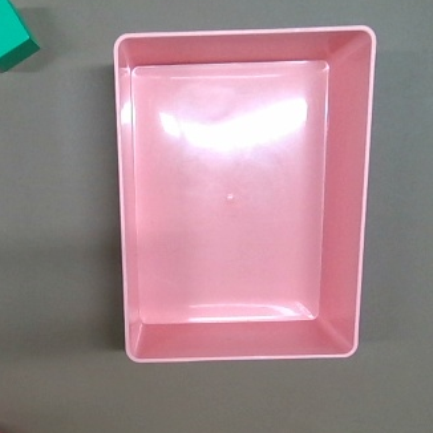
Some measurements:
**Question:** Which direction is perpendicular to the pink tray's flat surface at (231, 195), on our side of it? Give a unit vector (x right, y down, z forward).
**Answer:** [0.10, 0.11, -0.99]

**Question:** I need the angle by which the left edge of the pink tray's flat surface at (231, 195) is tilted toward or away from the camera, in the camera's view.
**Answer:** Toward by 7 degrees.

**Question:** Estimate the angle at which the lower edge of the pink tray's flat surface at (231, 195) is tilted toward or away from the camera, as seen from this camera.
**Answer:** Away by 4 degrees.

